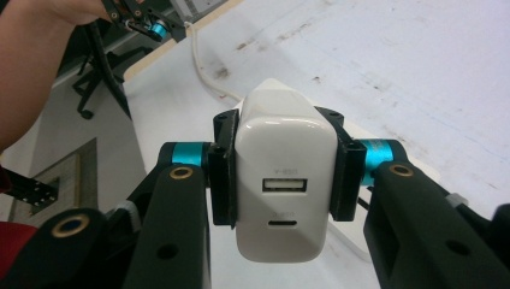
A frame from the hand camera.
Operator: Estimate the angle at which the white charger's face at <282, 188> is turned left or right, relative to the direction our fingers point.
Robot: Left by 1°.
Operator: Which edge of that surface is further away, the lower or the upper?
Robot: Lower.
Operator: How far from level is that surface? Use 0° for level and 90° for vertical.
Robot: 58°.
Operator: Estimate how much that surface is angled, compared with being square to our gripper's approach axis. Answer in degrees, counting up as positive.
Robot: -2
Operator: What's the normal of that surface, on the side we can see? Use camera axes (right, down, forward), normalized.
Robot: [-0.01, 0.34, -0.94]
